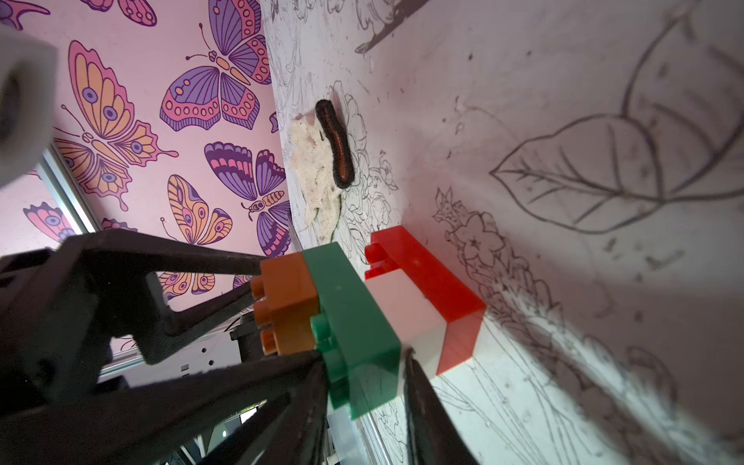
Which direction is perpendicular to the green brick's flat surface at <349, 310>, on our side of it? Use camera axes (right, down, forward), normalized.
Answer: [0.02, -0.84, -0.55]
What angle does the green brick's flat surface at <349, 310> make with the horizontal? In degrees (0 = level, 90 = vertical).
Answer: 89°.
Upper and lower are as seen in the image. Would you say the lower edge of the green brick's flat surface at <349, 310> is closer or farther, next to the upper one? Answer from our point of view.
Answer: Closer.
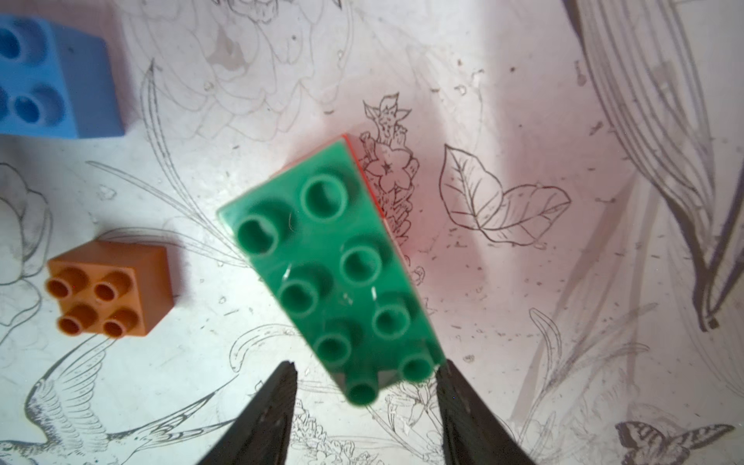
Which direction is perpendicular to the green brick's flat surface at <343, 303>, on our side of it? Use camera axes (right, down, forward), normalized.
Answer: [0.13, 0.33, -0.93]
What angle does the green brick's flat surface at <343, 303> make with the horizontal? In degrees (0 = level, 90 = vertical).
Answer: 4°.
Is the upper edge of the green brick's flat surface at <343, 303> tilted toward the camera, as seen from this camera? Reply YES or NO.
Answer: YES
